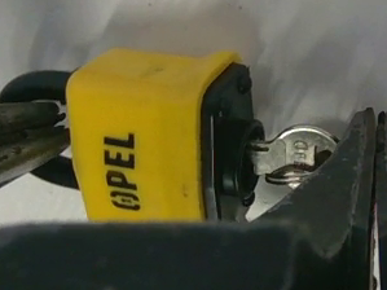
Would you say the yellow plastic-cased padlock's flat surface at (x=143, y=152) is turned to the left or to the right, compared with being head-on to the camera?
To the left.
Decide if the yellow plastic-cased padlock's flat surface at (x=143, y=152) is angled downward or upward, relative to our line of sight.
Downward.
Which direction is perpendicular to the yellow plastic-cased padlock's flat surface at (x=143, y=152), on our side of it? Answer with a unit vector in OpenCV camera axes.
x=-0.41, y=0.46, z=-0.79
